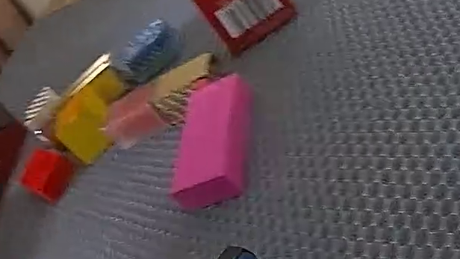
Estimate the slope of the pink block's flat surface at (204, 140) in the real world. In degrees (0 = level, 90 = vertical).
4°
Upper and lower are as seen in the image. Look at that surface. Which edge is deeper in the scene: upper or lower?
upper
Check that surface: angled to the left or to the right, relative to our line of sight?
left
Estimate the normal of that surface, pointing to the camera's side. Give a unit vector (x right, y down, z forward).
x=-0.60, y=-0.54, z=-0.59
